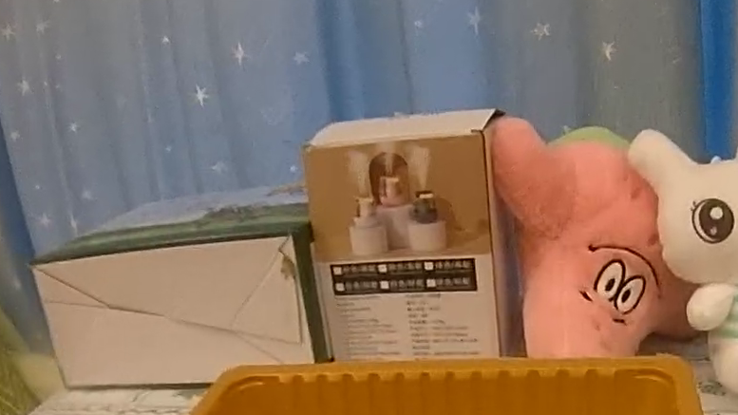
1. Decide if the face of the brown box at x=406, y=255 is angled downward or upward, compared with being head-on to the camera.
downward
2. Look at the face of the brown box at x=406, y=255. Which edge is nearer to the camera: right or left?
the right edge
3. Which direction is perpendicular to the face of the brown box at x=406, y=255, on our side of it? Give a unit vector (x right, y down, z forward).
[-0.30, 0.22, -0.93]
